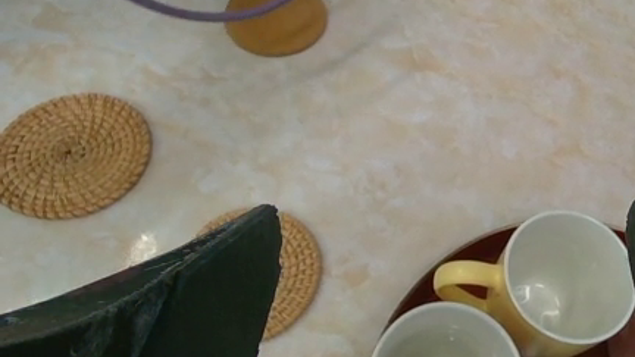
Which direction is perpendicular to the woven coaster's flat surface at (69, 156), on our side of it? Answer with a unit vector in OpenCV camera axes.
(-0.07, -0.45, -0.89)
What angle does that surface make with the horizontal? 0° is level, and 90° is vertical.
1 degree
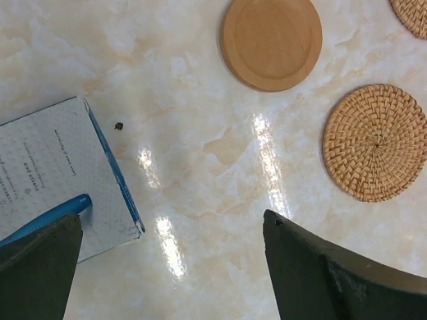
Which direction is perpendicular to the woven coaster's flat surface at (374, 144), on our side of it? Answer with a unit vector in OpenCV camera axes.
(0.26, 0.03, -0.96)
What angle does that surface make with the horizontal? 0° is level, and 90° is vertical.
0 degrees
